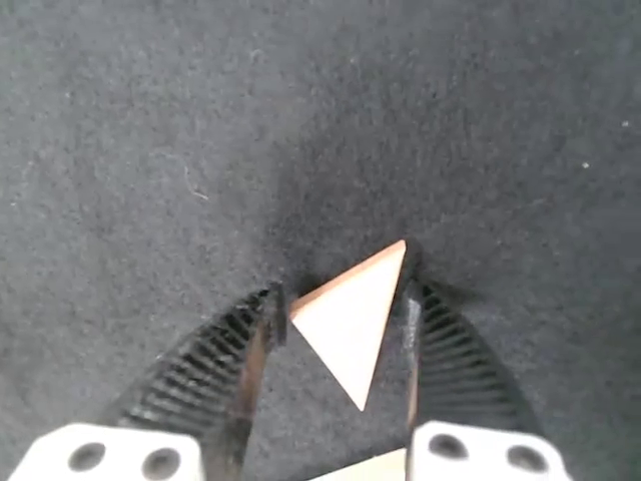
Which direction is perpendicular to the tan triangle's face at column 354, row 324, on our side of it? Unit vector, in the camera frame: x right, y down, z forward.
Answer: x=-0.12, y=0.35, z=-0.93
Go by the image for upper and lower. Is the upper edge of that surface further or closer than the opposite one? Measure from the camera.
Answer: closer
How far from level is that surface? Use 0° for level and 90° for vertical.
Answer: 2°
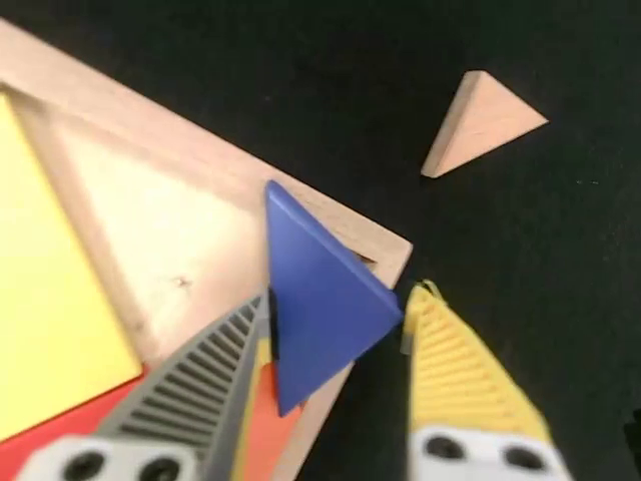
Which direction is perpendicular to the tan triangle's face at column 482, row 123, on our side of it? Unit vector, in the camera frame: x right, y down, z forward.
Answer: x=0.38, y=0.29, z=-0.88
